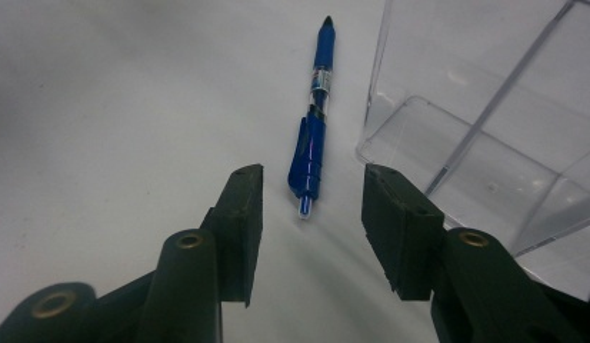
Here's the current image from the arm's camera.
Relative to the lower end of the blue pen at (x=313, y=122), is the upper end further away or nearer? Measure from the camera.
further away
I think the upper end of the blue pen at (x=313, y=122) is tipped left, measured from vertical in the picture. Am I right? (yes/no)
no
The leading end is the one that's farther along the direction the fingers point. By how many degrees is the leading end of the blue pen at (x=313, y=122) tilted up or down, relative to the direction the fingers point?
up by 42°
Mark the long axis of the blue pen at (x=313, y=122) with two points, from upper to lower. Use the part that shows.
(x=330, y=17) and (x=298, y=217)
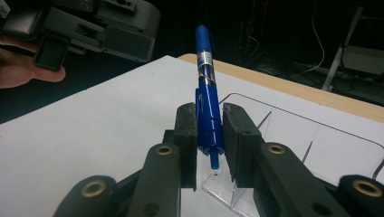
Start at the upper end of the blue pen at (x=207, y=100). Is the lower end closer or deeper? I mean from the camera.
closer
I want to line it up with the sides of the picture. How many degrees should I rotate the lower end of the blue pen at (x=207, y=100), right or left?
turn it left by 4°
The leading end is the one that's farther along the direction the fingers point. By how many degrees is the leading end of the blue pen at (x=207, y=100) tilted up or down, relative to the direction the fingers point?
up by 35°
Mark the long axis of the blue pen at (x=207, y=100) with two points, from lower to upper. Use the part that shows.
(x=213, y=174) and (x=202, y=25)
